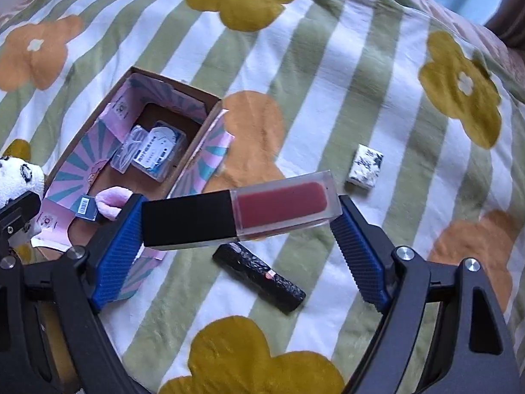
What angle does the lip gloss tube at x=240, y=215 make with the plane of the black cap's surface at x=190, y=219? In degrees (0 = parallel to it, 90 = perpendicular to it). 1°
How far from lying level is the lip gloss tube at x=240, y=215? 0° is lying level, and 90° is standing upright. 4°
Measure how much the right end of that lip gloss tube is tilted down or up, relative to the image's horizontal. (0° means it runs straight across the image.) Up by 11°
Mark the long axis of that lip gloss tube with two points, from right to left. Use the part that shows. x=337, y=192 and x=141, y=229
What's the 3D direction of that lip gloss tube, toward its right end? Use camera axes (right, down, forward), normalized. [0.98, -0.21, 0.01]
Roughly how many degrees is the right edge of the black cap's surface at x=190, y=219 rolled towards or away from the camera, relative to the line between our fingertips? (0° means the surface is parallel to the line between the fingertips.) Towards by 8°
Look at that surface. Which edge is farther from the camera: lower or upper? Upper
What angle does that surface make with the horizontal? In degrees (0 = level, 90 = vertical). 6°
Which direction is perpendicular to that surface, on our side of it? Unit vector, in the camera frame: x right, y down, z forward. [-0.05, -0.21, -0.98]
